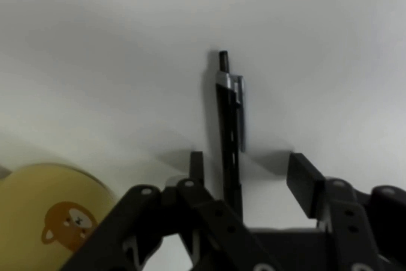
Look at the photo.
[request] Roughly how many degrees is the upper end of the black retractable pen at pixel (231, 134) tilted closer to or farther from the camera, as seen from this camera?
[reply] Closer to the camera by 24 degrees
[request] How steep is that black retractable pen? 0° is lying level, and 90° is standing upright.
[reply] 2 degrees
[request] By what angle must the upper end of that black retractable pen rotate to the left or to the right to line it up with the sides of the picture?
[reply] Turn it to the right by 2 degrees
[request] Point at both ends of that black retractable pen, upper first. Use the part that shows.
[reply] (229, 50) and (233, 217)
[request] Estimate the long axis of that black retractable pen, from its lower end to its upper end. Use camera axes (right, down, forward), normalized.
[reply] (-0.06, -0.93, -0.37)
